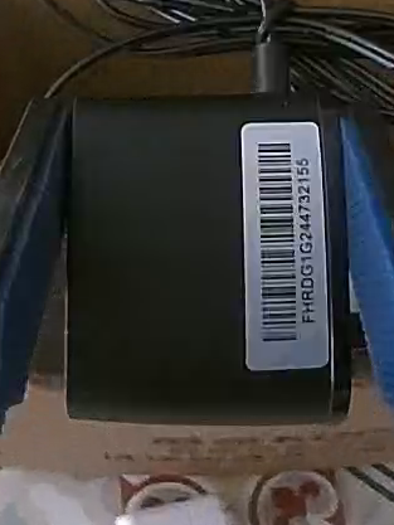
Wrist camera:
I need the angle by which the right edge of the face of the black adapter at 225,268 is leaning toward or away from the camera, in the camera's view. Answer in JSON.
{"direction": "toward", "degrees": 1}
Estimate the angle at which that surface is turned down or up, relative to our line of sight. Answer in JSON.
{"direction": "none", "degrees": 0}
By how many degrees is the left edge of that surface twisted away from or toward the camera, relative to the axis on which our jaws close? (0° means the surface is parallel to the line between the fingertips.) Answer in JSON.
{"direction": "away", "degrees": 4}
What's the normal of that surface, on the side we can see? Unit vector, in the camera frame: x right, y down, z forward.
(-0.06, -0.01, -1.00)
